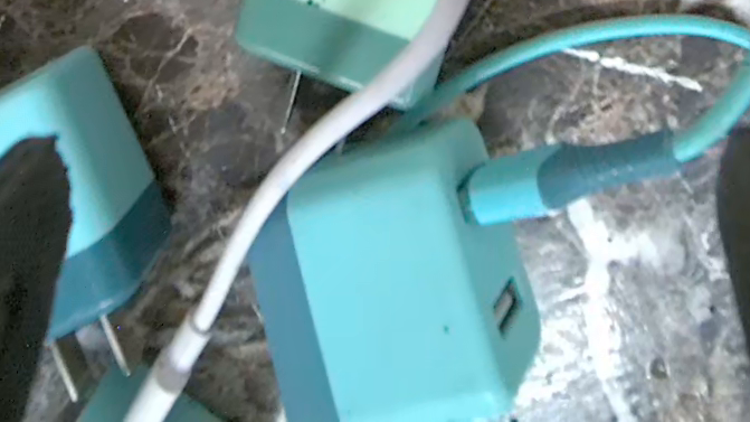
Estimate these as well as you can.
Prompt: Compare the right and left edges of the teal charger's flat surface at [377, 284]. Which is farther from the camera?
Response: the left edge

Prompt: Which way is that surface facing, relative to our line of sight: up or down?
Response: down

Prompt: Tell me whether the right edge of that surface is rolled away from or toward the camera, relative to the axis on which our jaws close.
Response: toward the camera

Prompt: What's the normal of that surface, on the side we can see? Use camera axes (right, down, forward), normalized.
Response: [-0.41, 0.35, -0.84]

